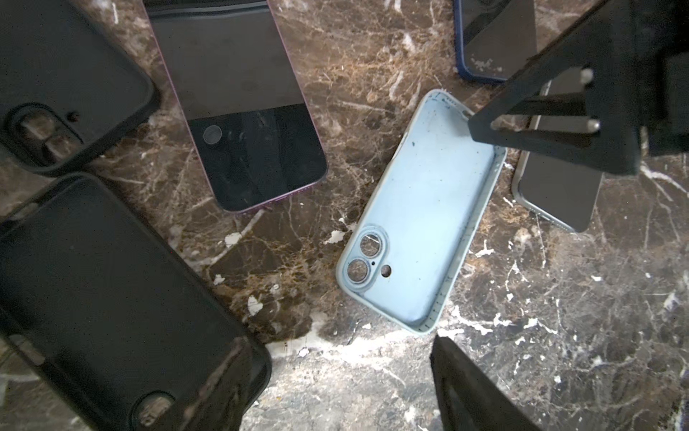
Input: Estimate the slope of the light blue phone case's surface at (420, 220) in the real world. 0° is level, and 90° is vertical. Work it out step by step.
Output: Normal (right, down, forward): x=0.21, y=-0.09, z=-0.97
Up: x=0.21, y=-0.11, z=-0.97
Result: 1 degree
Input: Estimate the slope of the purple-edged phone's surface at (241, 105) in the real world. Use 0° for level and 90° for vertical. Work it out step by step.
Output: Normal (right, down, forward): x=0.21, y=-0.09, z=-0.97
Up: x=0.21, y=-0.11, z=-0.97
Result: 1 degree
